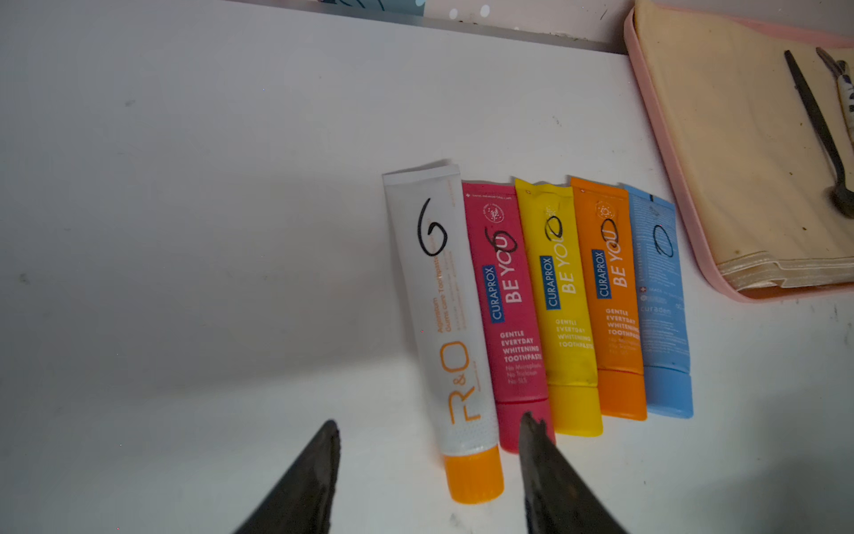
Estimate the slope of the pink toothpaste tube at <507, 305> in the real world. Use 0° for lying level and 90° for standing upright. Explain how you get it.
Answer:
Ends: lower <532, 451>; upper <485, 177>
Axis, upper to lower (right, down, forward): (0.08, 0.93, -0.37)
Up: (0.21, -0.25, -0.94)
Result: 7°
